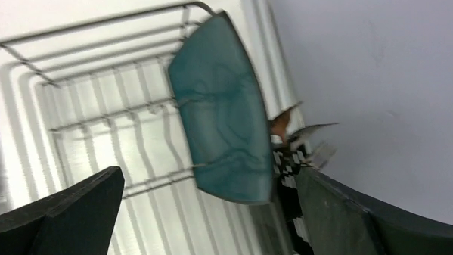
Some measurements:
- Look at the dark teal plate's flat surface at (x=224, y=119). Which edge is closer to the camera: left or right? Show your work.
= Normal (right, down, forward): [-0.86, 0.23, -0.45]
Result: Right
